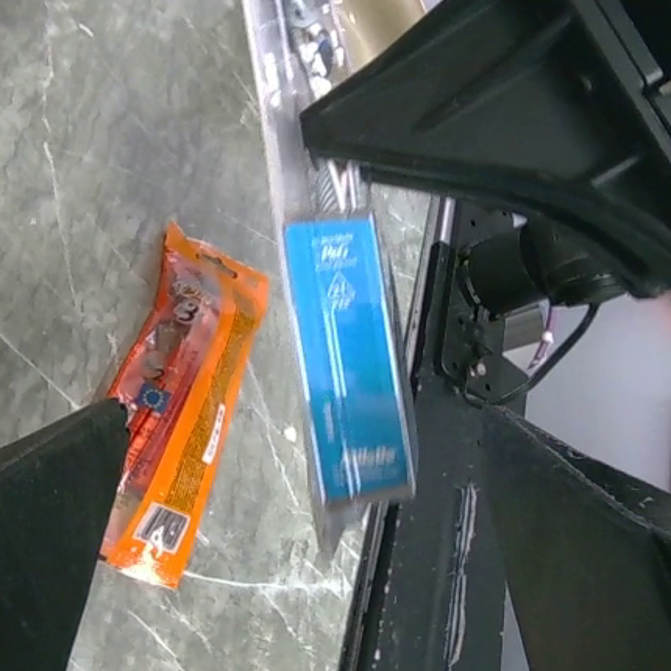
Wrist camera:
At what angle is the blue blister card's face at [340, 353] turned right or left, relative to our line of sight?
right by 4°

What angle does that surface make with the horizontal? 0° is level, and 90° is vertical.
38°

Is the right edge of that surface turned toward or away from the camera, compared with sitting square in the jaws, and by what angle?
away by 3°

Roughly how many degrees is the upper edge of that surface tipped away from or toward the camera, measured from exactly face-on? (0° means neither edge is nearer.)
away by 3°

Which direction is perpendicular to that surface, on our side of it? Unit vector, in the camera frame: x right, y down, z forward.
x=0.06, y=-0.08, z=-0.99

